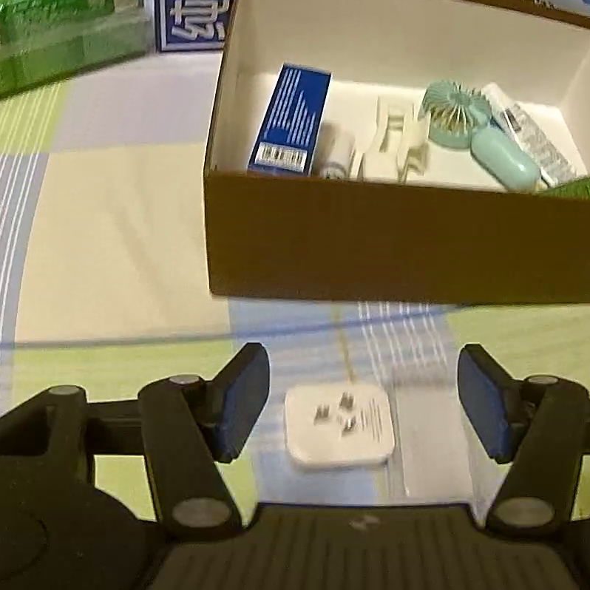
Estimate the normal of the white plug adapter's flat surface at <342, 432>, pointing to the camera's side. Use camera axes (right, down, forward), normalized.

[0.07, -0.49, -0.87]

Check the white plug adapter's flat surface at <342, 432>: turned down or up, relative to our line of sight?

Up

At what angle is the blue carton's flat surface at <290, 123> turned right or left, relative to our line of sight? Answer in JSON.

{"direction": "right", "degrees": 6}

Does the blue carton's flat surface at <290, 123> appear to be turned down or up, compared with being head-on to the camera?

Up

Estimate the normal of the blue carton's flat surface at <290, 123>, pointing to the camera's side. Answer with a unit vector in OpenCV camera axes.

[0.07, -0.52, -0.85]

